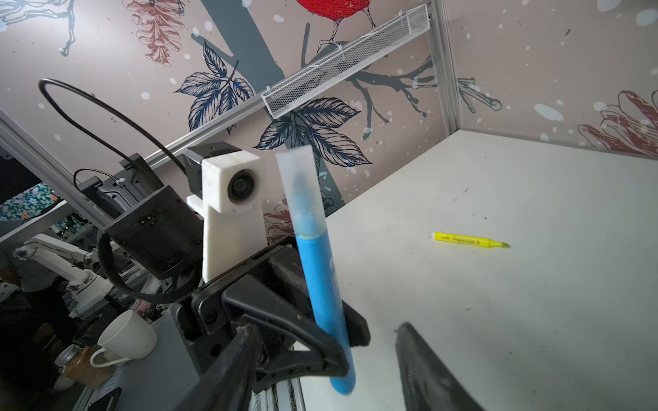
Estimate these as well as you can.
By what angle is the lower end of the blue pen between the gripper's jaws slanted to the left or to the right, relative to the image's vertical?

14° right

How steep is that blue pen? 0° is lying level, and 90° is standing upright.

73°

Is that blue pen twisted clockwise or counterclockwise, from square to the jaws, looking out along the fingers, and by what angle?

12° CCW

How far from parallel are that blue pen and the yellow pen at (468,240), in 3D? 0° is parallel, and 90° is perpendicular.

88°

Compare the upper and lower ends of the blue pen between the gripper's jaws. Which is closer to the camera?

upper

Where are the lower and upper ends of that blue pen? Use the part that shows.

(352,392) and (290,149)

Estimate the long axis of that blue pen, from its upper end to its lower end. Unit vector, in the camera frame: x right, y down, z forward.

(0.21, 0.91, 0.35)

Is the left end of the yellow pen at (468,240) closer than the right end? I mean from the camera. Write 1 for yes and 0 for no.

0

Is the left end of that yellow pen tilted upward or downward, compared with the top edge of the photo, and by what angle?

8° up

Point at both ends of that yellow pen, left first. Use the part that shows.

(432,235) and (509,246)

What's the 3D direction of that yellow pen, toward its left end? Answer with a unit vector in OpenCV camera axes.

(-0.74, -0.05, 0.67)

